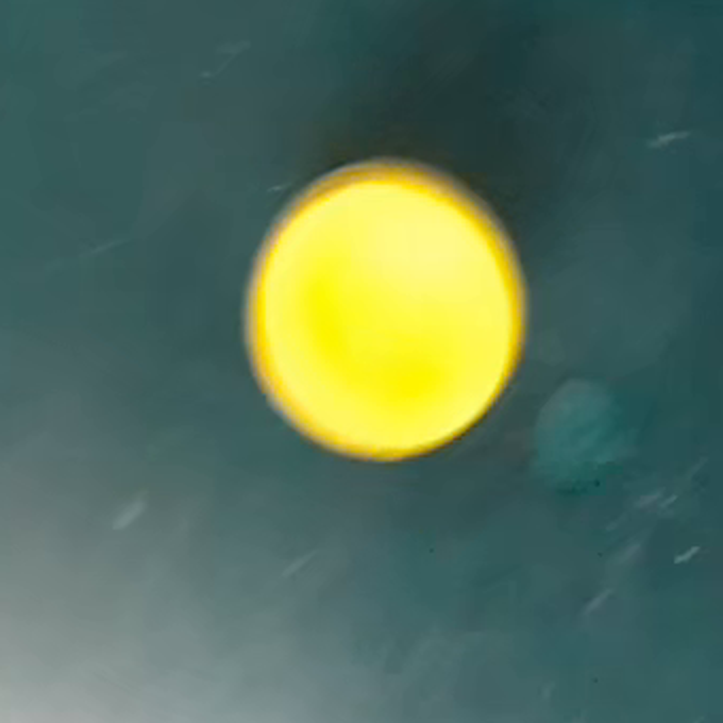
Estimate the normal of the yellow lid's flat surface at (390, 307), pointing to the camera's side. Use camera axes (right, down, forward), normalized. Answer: x=0.02, y=0.07, z=-1.00
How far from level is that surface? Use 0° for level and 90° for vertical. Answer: 5 degrees.
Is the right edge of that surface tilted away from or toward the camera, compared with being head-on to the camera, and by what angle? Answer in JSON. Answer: {"direction": "away", "degrees": 2}
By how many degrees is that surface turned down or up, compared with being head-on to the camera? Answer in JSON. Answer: {"direction": "down", "degrees": 2}
